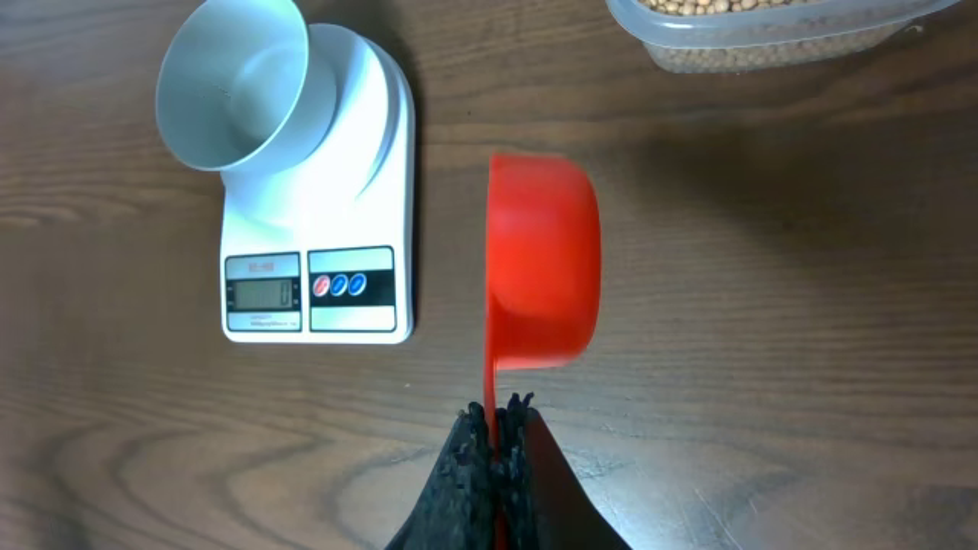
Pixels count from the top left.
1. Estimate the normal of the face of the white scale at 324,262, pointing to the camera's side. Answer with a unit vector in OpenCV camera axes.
(-0.32, 0.01, -0.95)
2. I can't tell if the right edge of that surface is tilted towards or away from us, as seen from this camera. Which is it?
Towards
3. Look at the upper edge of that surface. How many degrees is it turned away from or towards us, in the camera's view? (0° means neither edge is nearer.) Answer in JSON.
{"direction": "away", "degrees": 1}
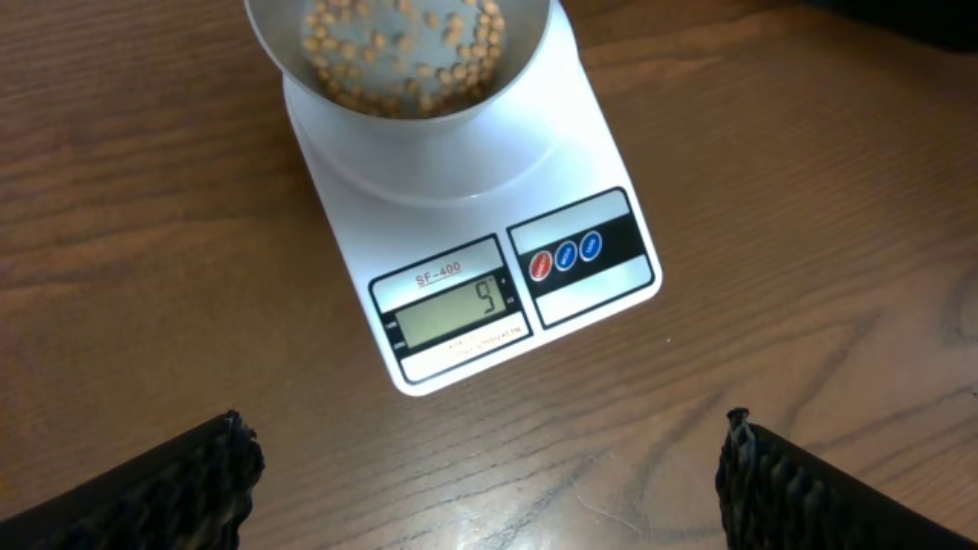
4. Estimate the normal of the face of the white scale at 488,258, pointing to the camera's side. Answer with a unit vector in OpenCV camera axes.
(0.17, -0.01, -0.99)
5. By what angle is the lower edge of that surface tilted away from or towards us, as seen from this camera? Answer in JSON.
{"direction": "towards", "degrees": 2}
